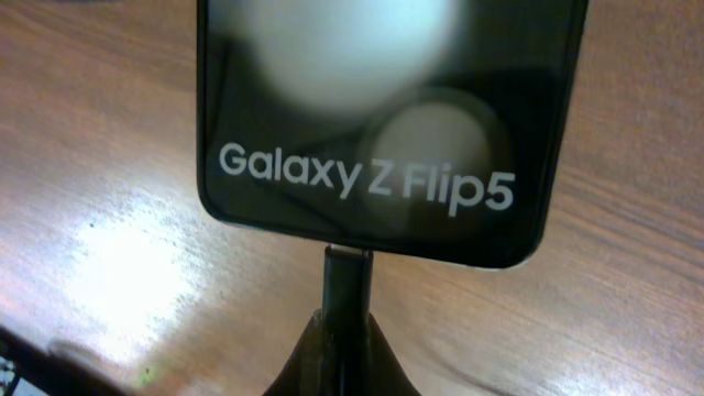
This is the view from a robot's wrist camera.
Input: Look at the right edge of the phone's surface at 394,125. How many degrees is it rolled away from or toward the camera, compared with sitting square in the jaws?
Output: 13° toward
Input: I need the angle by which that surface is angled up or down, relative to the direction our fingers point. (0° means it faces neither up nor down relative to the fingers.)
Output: 14° up
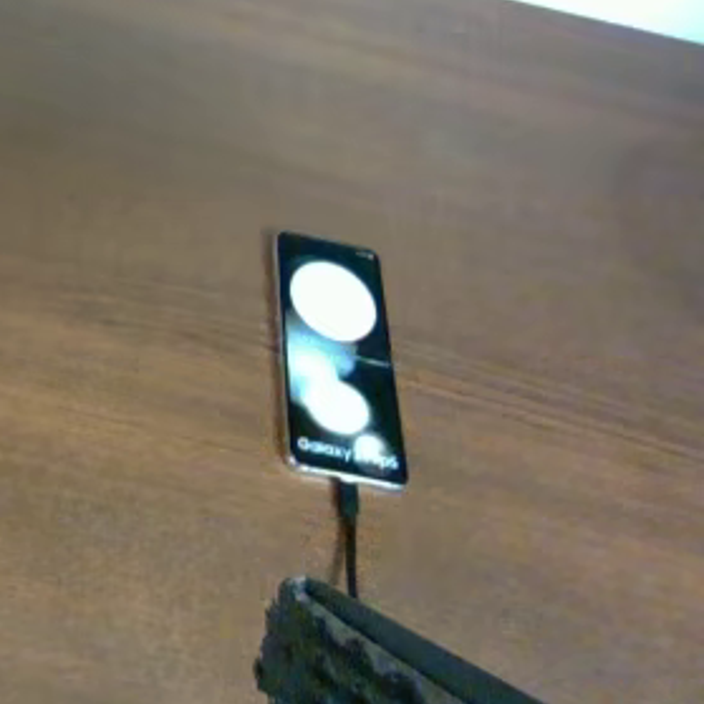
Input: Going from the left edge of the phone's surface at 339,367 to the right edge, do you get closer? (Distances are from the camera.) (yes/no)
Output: no
